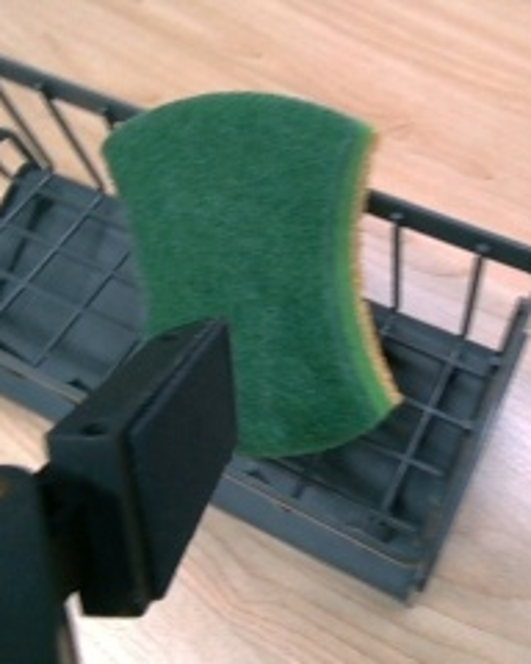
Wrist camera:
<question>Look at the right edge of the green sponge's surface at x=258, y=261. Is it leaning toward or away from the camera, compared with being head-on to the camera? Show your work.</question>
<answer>Normal (right, down, forward): [-0.45, 0.15, -0.88]
Result: toward the camera</answer>
